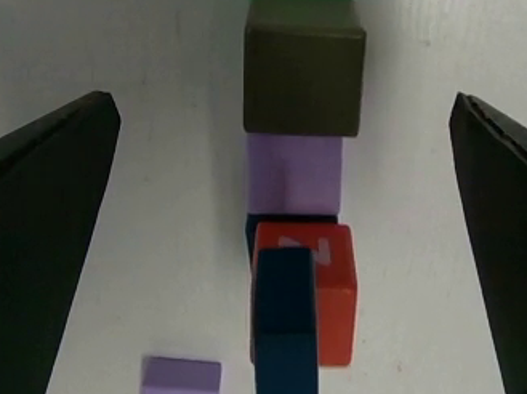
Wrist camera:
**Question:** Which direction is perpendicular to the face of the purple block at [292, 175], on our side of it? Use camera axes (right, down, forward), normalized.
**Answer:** (-0.05, 0.54, -0.84)

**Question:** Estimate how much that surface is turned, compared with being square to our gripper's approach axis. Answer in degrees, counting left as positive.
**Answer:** -1

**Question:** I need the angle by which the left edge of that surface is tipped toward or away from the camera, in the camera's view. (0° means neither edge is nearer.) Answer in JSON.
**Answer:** {"direction": "away", "degrees": 1}

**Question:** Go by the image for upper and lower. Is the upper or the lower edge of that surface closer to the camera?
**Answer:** the upper edge

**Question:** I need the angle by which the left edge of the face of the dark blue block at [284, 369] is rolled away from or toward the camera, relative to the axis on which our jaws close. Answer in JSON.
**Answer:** {"direction": "none", "degrees": 0}

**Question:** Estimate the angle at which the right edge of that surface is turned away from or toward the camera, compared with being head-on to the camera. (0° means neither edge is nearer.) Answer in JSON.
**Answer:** {"direction": "toward", "degrees": 3}

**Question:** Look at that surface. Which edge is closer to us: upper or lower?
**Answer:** the upper edge

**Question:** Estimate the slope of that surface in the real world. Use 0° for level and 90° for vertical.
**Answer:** 3 degrees

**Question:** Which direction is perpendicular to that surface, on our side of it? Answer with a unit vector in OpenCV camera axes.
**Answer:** (-0.06, 0.59, -0.80)

